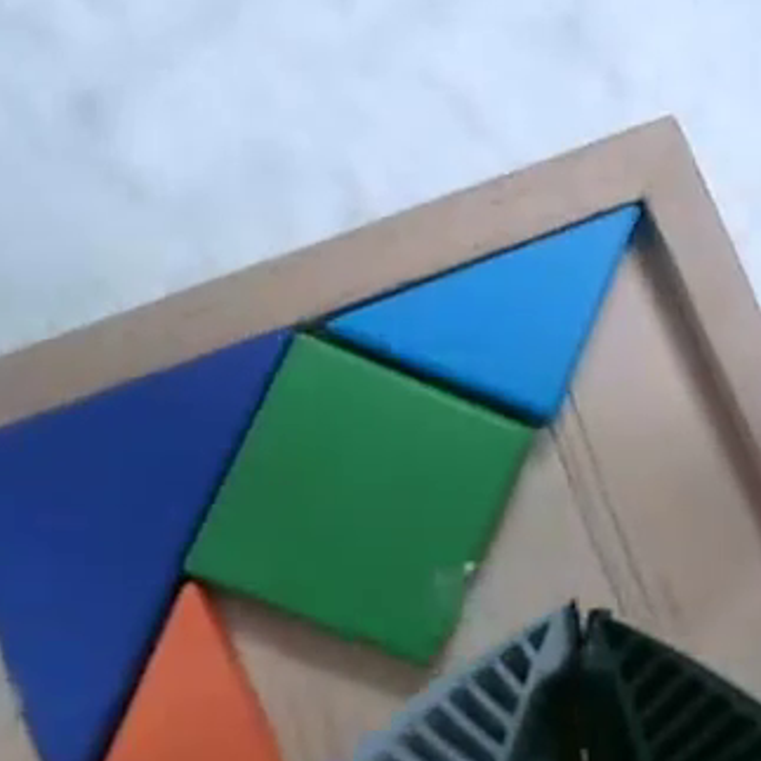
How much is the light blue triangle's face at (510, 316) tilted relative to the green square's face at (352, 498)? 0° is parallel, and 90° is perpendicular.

5 degrees.

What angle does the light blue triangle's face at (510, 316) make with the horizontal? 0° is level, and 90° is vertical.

3 degrees.

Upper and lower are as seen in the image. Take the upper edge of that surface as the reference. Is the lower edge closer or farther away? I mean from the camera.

Closer.

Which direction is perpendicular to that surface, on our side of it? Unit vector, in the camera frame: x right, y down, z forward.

[-0.09, -0.24, -0.97]

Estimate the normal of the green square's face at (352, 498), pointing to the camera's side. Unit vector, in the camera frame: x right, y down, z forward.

[-0.12, -0.16, -0.98]

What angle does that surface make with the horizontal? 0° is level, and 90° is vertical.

2 degrees.

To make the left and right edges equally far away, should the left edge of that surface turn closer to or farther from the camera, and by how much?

Turn it 8 degrees closer to the camera.

